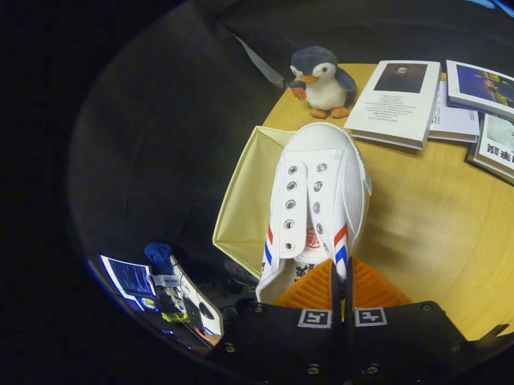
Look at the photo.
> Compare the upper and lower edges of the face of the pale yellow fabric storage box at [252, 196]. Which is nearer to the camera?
Upper
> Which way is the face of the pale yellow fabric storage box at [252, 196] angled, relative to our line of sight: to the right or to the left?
Right
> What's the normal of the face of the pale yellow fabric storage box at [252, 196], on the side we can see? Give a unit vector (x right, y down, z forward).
(0.62, 0.20, -0.76)
